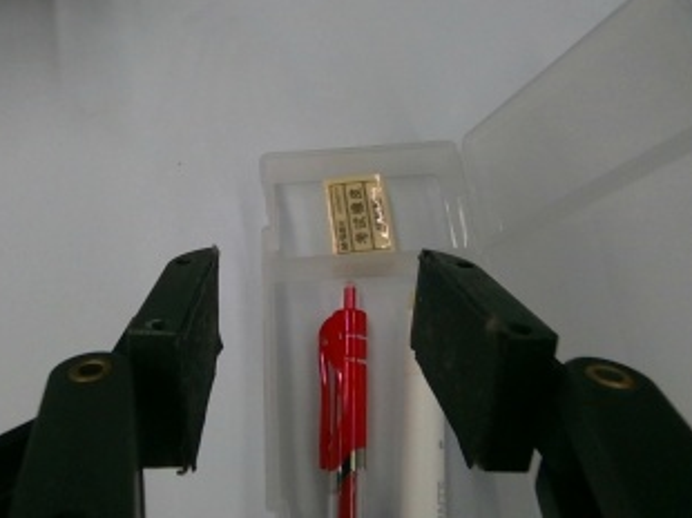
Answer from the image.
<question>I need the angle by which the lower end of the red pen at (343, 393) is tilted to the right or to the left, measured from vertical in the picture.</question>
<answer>0 deg</answer>
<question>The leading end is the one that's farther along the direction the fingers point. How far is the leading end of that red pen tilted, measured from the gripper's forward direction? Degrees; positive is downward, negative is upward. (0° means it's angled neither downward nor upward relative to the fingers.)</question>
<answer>-51</answer>
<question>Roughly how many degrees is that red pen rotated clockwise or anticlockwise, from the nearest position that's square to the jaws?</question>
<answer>4 deg clockwise</answer>
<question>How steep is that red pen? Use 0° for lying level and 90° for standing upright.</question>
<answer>1 deg</answer>
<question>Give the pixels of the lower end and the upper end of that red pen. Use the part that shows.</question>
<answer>(343, 517) and (344, 284)</answer>
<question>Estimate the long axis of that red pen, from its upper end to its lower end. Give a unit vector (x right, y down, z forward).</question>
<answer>[0.00, 0.94, -0.35]</answer>
